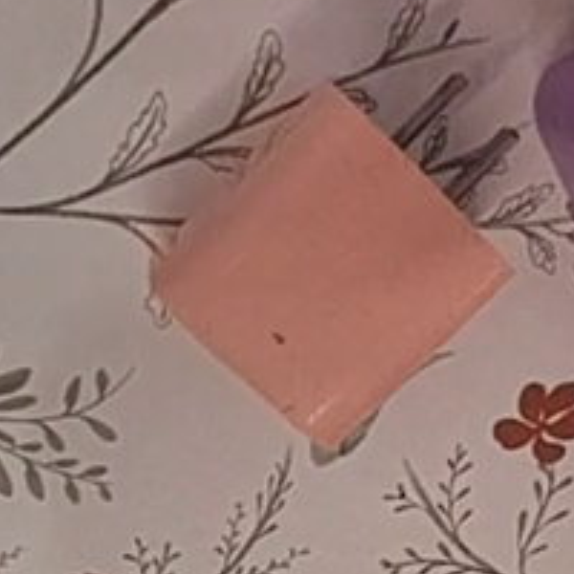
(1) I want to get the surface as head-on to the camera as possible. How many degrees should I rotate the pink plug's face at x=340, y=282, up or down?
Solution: turn it up by 17 degrees
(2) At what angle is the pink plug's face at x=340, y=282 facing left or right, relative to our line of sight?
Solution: right by 7 degrees
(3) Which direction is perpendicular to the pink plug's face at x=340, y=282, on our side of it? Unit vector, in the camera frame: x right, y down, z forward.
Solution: x=0.07, y=0.29, z=-0.95
